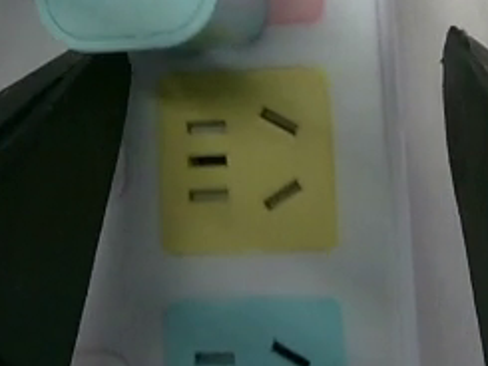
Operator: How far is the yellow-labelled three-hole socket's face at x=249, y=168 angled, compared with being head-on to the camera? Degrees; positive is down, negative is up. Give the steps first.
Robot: Normal (right, down, forward): [-0.16, 0.15, -0.98]
Result: 7
